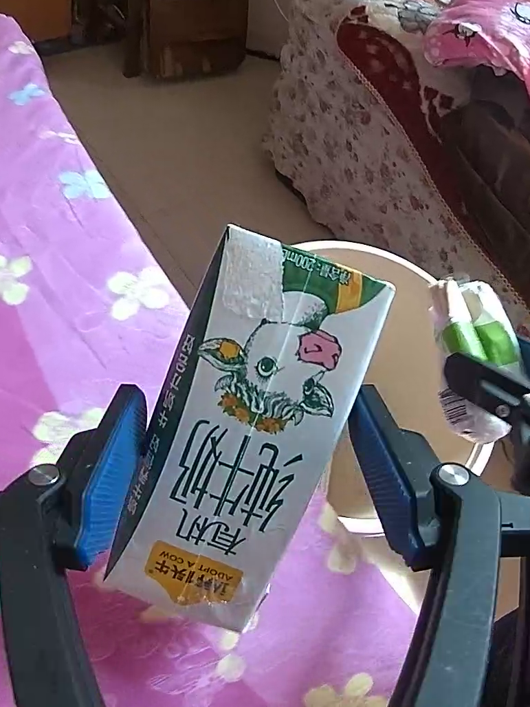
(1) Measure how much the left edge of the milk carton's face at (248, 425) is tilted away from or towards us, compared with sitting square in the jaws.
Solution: away by 7 degrees
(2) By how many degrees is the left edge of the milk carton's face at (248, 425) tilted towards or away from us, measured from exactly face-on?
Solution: away by 5 degrees
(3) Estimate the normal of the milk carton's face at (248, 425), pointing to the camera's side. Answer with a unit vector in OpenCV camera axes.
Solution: (-0.05, -0.03, -1.00)
